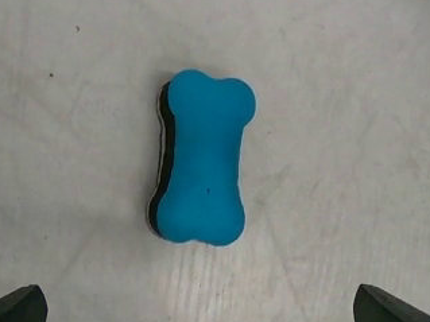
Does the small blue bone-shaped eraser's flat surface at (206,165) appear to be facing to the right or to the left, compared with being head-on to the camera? To the right.
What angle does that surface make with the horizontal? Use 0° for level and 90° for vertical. 3 degrees.
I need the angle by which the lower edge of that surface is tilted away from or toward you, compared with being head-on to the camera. 6 degrees toward me.
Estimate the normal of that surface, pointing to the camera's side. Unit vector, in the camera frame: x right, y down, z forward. [0.32, -0.10, -0.94]
